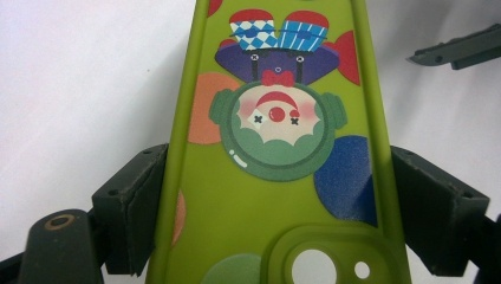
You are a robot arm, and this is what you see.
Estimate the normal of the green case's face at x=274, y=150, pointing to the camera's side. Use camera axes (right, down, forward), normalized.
(-0.02, -0.35, -0.94)
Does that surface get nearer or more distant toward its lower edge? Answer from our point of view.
Nearer
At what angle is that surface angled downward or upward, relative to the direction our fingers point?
38° upward
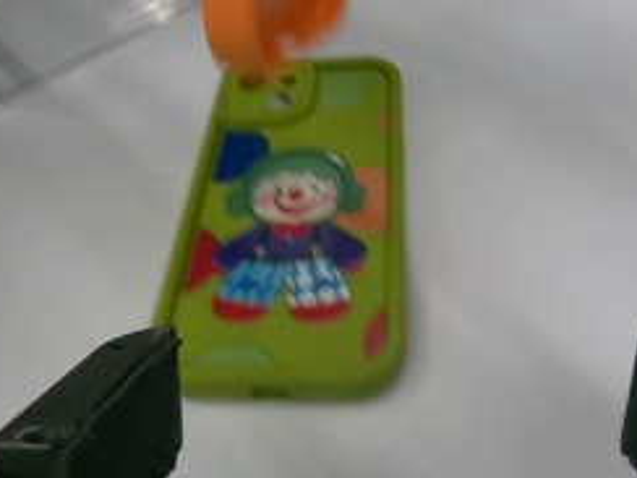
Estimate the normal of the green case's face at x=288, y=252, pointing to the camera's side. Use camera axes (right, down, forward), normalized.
(-0.12, -0.66, -0.74)
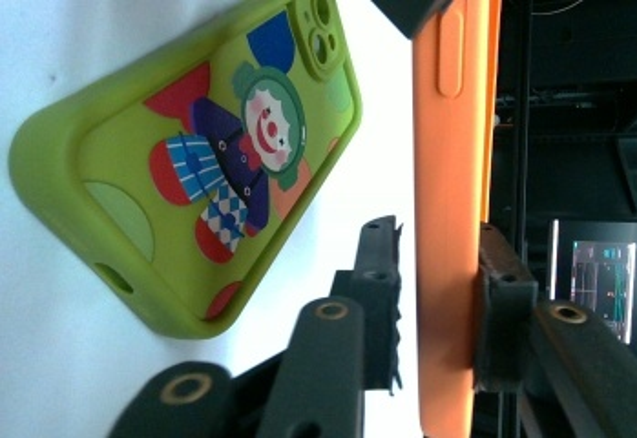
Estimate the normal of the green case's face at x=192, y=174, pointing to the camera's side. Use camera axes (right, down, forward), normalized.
(0.88, 0.03, -0.48)
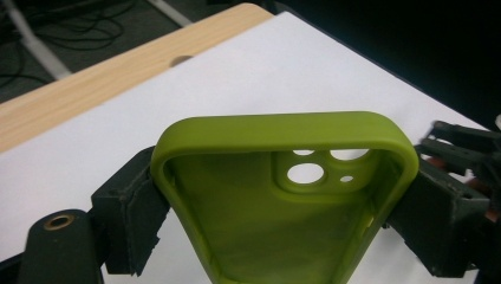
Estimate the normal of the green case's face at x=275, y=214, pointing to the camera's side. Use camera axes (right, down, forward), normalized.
(-0.02, 0.63, -0.78)
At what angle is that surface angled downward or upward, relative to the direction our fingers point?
21° downward
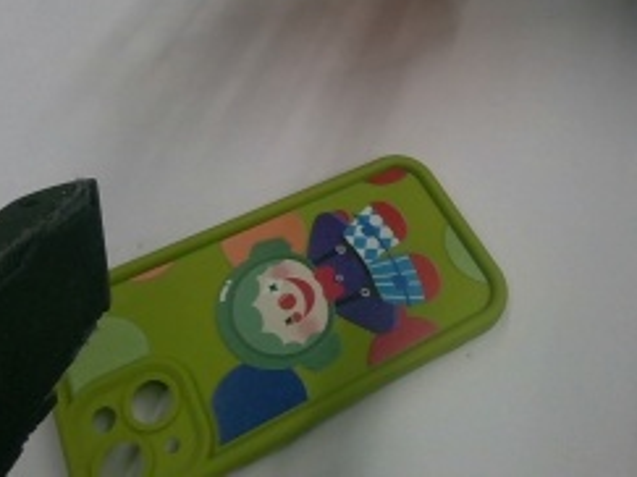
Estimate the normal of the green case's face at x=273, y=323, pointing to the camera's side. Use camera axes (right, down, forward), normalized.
(0.04, -0.43, -0.90)
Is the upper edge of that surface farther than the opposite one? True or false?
True
